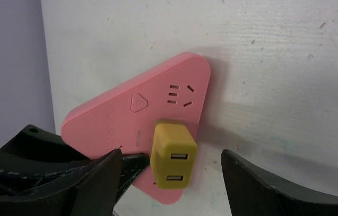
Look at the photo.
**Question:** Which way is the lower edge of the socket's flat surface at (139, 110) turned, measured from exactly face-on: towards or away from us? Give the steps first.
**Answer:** Normal (right, down, forward): [0.15, 0.29, -0.95]
Result: away

